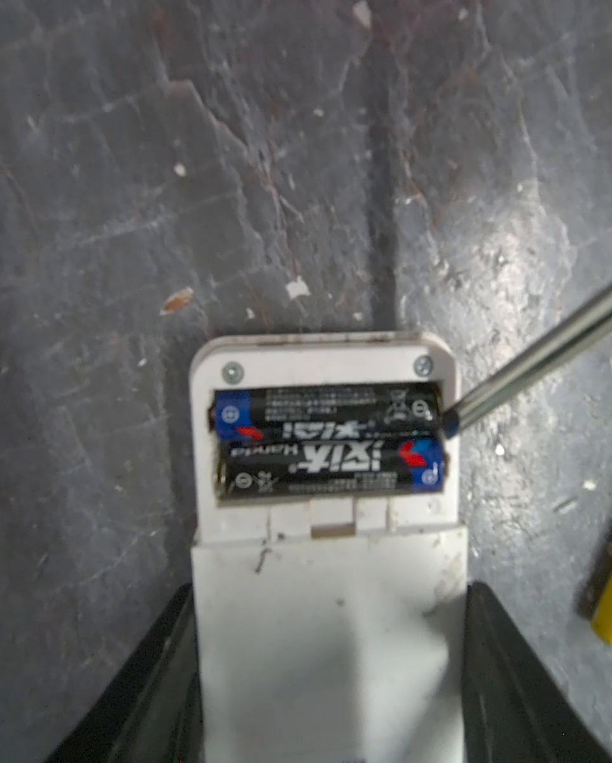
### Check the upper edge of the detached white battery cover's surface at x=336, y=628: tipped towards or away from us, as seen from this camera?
Towards

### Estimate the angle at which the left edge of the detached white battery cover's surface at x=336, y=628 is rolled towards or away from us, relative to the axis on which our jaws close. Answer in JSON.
{"direction": "towards", "degrees": 5}

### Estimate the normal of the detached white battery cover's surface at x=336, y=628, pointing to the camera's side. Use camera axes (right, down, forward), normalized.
x=0.03, y=0.11, z=-0.99

